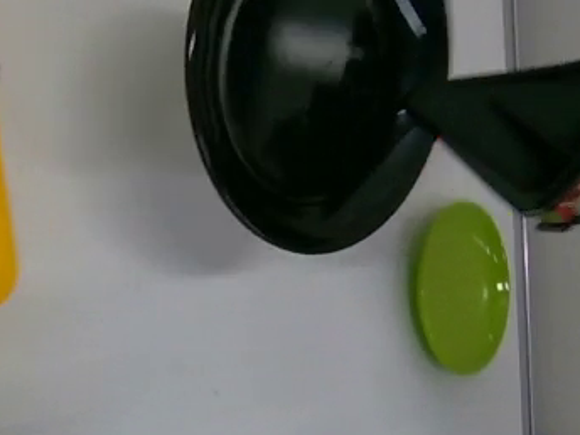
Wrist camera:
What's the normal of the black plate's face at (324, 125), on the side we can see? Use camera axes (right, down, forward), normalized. x=0.62, y=0.00, z=-0.79
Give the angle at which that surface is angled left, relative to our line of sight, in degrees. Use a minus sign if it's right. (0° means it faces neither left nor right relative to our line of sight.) -41
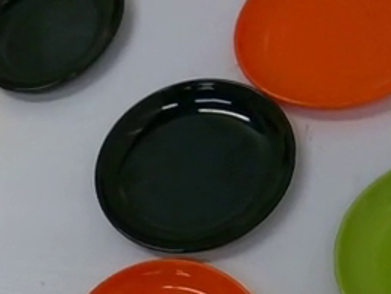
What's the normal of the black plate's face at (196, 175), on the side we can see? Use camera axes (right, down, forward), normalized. x=-0.13, y=-0.53, z=-0.84
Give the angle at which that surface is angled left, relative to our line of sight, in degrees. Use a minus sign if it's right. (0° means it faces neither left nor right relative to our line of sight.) 8
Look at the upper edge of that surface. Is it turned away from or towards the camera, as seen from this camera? Away from the camera
